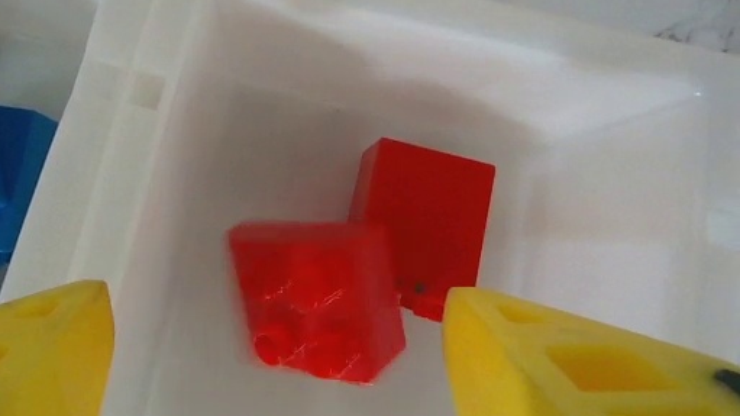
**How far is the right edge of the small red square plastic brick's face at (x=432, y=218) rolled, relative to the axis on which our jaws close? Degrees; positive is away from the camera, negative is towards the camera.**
2

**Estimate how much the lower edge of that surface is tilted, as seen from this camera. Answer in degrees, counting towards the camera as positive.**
2

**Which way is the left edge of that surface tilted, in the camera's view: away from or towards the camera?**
towards

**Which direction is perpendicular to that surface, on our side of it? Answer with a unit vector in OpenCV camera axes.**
(0.18, -0.05, -0.98)

